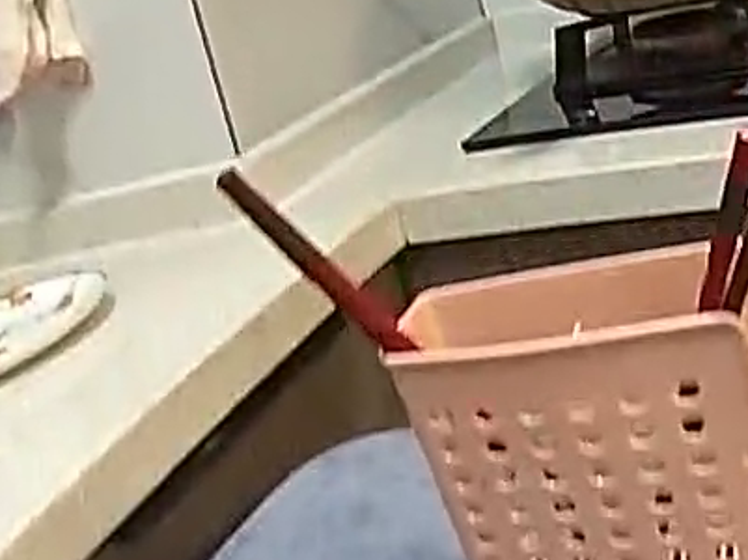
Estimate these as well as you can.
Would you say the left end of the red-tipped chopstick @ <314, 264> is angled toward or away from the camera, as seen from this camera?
toward
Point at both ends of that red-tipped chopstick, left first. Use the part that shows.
<221, 174> and <409, 353>
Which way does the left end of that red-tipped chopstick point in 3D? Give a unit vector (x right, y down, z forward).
[-0.67, -0.65, -0.36]
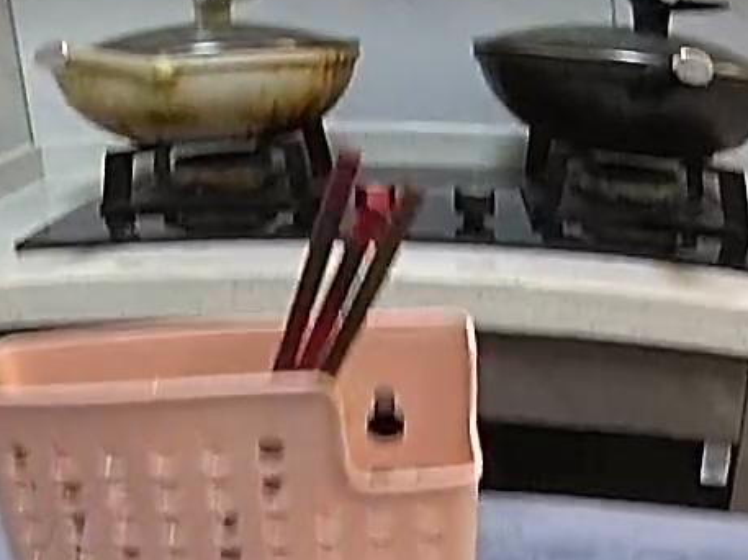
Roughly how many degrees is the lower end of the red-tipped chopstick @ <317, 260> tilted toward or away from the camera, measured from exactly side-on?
21 degrees away
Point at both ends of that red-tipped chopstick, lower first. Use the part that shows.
<283, 371> and <349, 150>
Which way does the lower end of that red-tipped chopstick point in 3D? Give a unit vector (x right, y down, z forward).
[-0.31, 0.88, 0.36]
